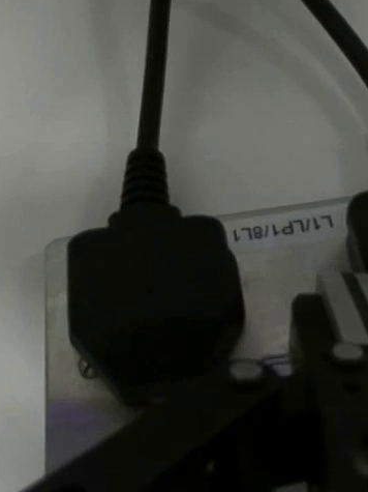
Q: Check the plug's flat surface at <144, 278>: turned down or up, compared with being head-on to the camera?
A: up
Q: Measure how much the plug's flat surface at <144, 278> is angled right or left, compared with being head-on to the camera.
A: 9 degrees left
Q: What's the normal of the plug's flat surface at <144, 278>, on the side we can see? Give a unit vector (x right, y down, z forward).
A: [-0.08, -0.53, -0.84]
